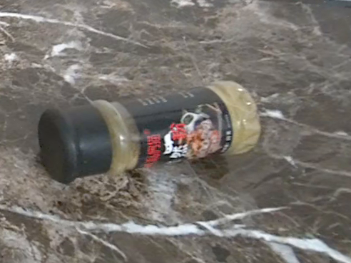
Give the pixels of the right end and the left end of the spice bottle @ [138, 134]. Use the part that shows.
[259, 114] and [39, 150]

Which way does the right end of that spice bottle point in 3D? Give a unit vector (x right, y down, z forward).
(0.83, -0.17, 0.53)

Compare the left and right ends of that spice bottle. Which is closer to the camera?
left

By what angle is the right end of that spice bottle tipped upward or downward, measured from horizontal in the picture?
9° up

